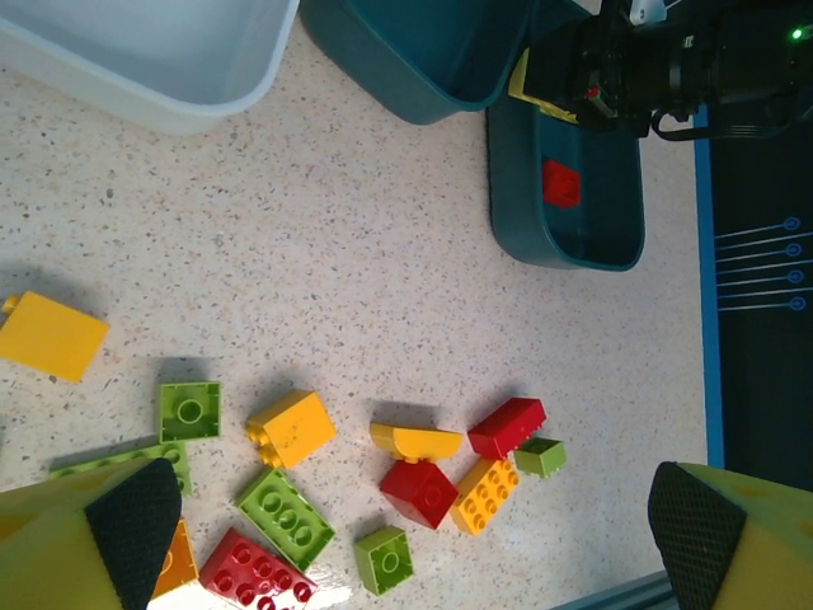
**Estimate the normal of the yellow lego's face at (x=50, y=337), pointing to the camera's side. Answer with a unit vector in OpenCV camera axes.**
(0.57, -0.08, -0.82)

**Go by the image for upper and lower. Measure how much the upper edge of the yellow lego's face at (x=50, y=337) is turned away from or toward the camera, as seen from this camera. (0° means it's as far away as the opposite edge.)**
1° away from the camera

